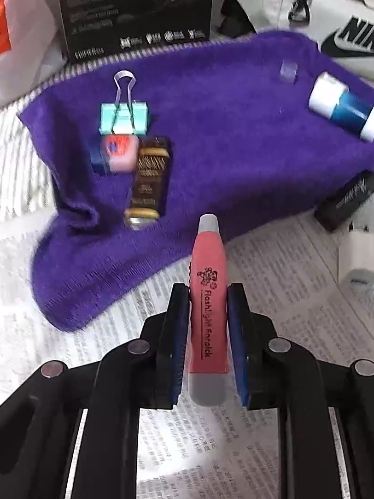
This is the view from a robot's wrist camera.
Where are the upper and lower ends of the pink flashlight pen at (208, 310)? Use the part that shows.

(208, 214) and (208, 406)

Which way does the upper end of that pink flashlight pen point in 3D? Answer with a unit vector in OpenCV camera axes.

x=0.03, y=-0.93, z=0.37

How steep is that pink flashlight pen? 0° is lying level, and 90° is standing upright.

6 degrees

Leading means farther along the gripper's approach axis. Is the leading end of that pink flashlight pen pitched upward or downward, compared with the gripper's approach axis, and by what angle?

upward by 47 degrees

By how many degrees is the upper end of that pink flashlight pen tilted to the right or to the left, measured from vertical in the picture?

0 degrees

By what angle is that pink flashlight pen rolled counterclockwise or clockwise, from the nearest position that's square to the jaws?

0 degrees

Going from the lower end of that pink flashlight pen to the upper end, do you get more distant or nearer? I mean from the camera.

more distant

